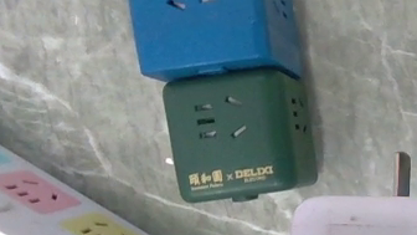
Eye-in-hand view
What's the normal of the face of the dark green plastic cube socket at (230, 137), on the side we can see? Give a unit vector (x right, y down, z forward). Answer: (-0.40, -0.05, -0.92)
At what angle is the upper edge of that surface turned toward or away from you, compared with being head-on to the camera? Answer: away from me by 1 deg
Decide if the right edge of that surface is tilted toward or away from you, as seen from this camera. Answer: toward me
